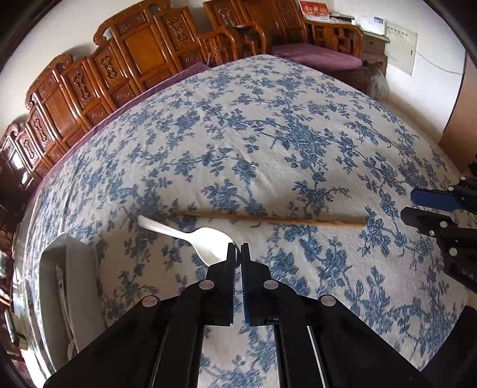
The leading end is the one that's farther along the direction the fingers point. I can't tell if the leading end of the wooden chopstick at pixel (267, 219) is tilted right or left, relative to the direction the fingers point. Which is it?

left

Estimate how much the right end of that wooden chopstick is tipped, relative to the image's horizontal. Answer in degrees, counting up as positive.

-4

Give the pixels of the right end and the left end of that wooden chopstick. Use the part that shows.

(365, 224) and (169, 211)

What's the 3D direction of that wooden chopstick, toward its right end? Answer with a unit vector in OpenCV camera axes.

(0.97, 0.04, -0.25)

